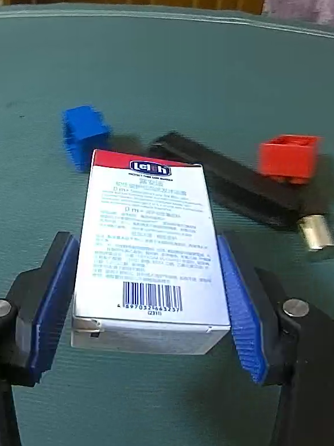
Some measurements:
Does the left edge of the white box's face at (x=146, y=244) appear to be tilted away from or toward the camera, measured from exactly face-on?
Toward.
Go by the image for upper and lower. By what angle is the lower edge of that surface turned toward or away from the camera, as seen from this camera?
Toward by 36°.
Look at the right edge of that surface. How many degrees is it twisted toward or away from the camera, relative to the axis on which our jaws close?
Away by 12°.
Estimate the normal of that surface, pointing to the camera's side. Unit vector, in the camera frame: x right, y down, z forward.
(0.27, -0.62, -0.73)
